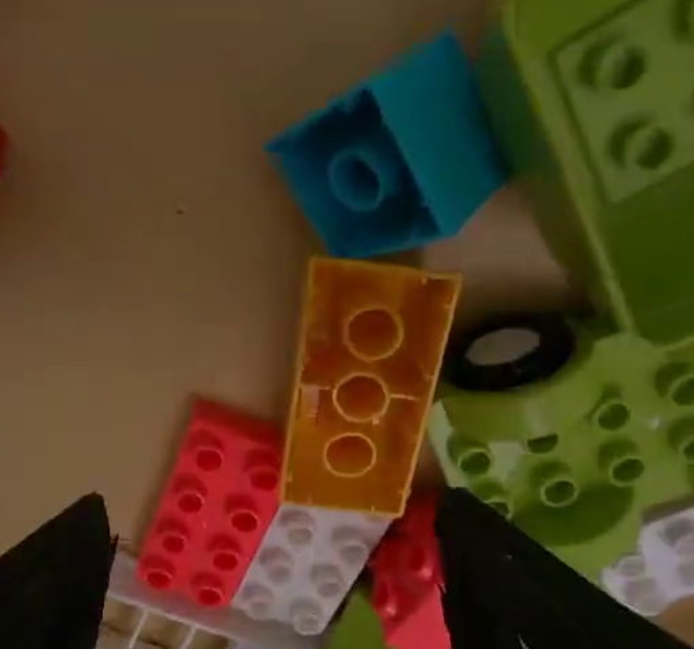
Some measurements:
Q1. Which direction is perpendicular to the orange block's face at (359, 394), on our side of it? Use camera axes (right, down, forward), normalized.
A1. x=0.02, y=0.34, z=-0.94

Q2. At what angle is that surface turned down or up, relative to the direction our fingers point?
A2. 5° up.

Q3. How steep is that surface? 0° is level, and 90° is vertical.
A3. 3°.

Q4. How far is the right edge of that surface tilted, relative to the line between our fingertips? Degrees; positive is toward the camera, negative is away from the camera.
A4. 6

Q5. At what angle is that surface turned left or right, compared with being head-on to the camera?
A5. 2° right.

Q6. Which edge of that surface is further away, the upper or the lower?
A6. The lower edge.

